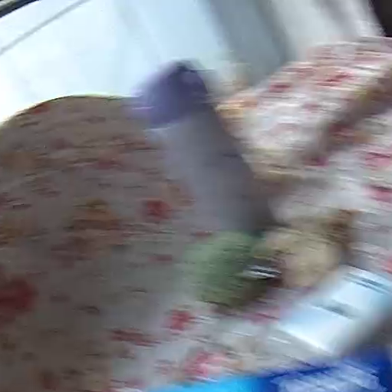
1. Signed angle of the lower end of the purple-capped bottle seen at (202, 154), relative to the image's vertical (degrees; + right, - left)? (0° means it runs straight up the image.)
28
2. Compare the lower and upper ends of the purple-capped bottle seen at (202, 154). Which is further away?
lower
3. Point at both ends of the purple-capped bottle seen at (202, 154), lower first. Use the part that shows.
(245, 238) and (158, 71)
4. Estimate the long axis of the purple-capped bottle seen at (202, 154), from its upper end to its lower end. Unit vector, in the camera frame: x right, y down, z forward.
x=0.43, y=0.84, z=0.34
